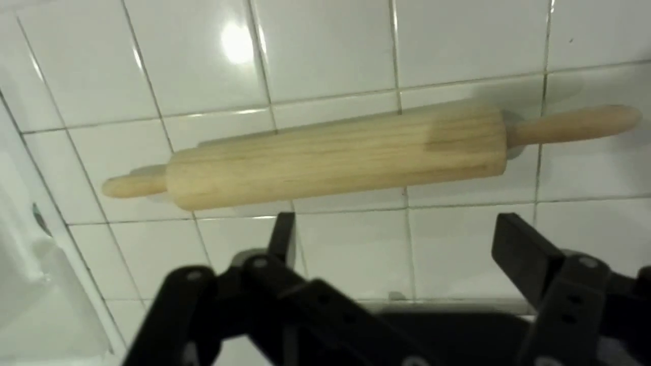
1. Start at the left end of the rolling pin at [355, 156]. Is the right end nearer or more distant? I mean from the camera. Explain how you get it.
Ends: right [641, 117]; left [102, 190]
Axis, left to right (right, down, forward): [0.97, -0.12, -0.20]
Result: Nearer.
